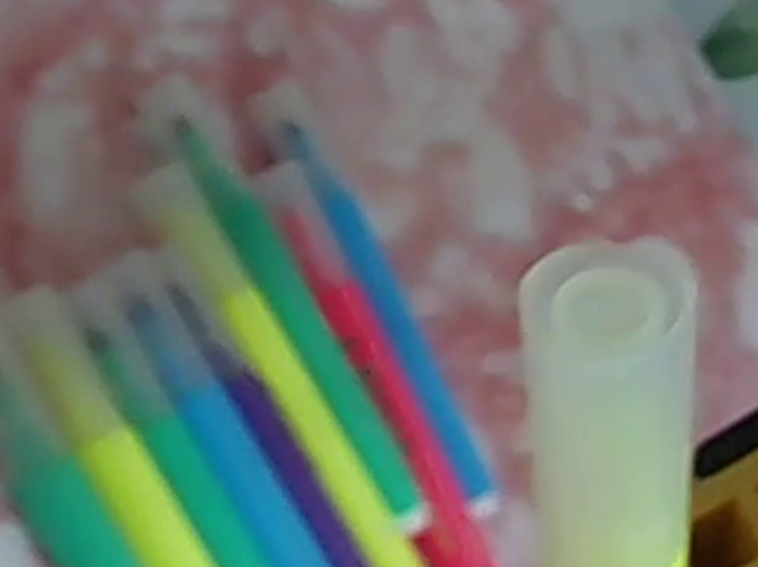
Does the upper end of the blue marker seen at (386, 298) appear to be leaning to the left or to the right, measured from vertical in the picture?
Left.
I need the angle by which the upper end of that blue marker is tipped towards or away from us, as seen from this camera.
3° away.
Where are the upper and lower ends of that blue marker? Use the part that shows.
(278, 88) and (492, 507)
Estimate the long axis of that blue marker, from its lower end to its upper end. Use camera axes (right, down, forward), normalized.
(-0.46, -0.89, 0.06)
